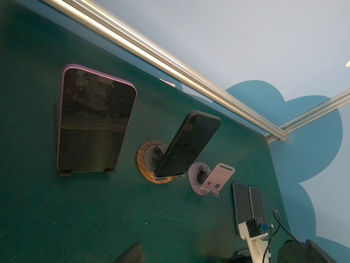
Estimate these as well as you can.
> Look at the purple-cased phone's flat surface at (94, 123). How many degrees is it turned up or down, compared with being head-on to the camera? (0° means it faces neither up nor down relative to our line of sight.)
35° down
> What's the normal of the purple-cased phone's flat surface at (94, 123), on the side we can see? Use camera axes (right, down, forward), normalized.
x=0.34, y=0.60, z=-0.73
